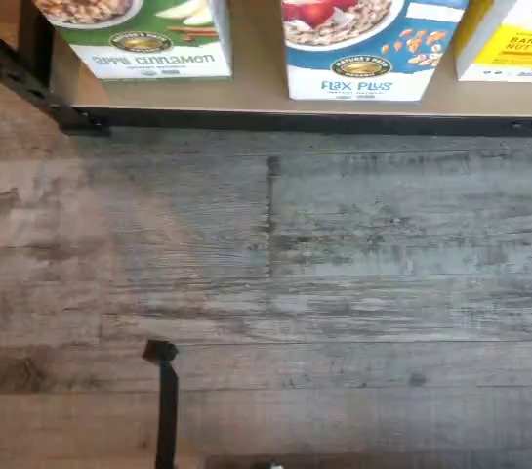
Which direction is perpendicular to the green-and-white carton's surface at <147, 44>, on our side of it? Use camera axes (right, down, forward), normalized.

[0.03, 0.99, -0.13]

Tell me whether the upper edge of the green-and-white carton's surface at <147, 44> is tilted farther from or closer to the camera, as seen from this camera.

closer to the camera

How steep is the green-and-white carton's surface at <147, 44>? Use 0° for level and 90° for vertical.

88°

